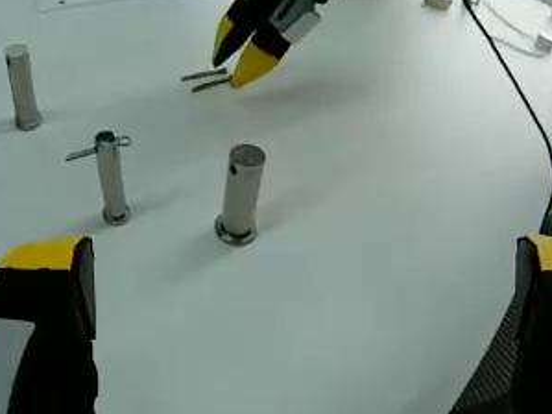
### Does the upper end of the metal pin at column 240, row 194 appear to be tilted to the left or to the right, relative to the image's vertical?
Right.

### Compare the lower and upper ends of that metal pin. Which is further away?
Lower.

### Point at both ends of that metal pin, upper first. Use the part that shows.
column 250, row 144 and column 231, row 244

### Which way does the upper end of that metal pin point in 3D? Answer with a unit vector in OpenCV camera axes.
[0.18, -0.66, -0.73]

